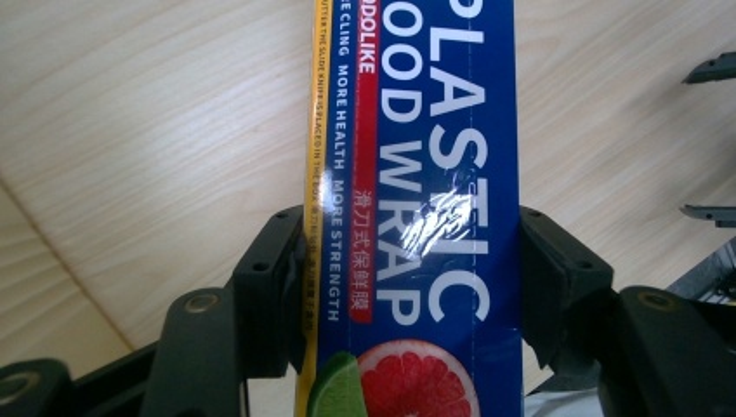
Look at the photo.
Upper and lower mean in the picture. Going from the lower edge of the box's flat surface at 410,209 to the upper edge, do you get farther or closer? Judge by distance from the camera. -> Farther.
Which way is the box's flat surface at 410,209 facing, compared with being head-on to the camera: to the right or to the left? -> To the right.
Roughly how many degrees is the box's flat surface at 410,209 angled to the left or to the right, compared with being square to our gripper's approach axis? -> 5 deg to the right.
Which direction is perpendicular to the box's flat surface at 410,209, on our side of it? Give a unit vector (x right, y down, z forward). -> (0.08, -0.18, -0.98)
